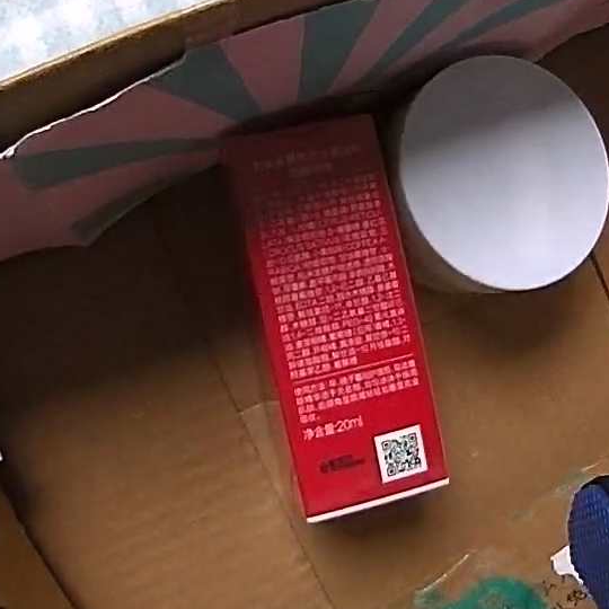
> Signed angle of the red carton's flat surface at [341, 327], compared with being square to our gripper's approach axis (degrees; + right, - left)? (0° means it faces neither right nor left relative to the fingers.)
8
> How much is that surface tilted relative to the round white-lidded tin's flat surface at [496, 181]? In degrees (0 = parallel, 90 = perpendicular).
2 degrees
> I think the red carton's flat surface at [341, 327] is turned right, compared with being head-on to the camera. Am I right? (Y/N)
Y
